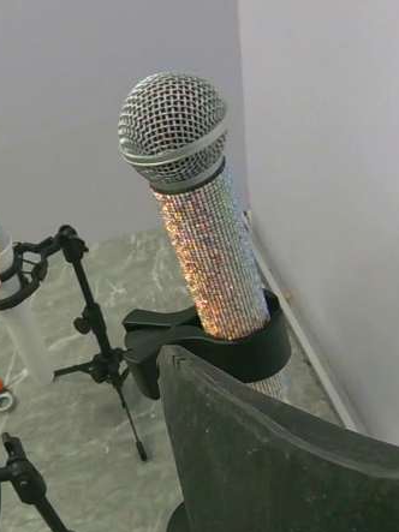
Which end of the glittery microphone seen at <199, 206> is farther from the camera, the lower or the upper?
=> lower
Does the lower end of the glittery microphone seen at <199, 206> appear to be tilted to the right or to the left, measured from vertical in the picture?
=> right
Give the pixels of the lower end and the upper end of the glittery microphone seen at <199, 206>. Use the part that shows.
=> <239, 338> and <158, 72>
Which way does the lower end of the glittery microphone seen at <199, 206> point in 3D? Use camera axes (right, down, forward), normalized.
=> [0.23, 0.74, 0.64]
